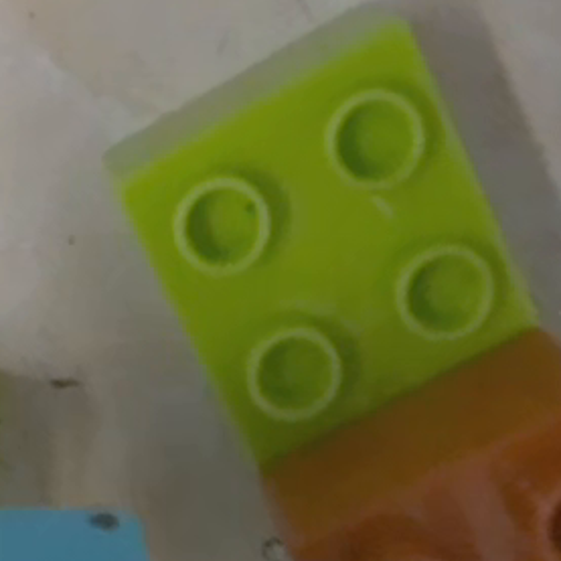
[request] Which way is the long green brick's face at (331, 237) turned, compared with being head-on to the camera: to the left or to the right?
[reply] To the right
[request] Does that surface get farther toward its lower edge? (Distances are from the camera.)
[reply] Yes
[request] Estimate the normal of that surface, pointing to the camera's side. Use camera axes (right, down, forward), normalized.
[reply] [0.17, 0.22, -0.96]
